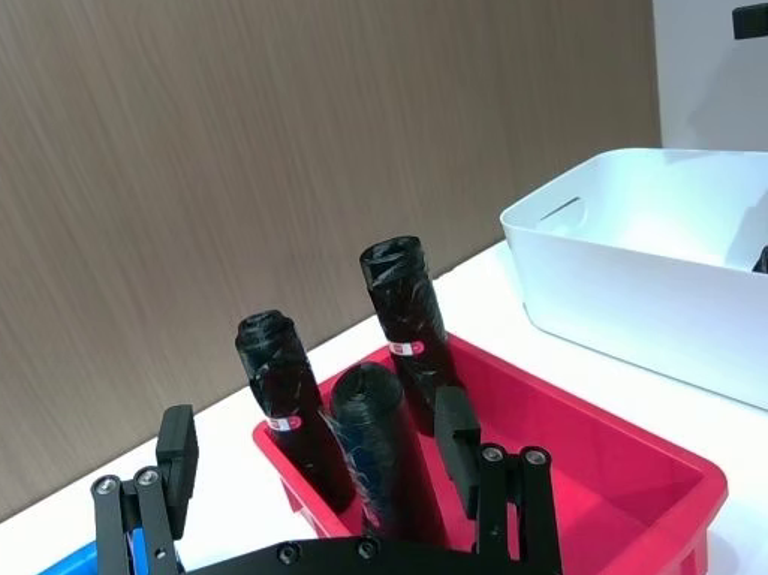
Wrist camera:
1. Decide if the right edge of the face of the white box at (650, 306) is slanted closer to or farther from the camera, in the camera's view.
Closer to the camera
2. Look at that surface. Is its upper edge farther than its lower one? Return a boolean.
False
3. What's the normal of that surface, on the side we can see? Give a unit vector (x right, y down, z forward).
(-0.76, 0.53, -0.37)
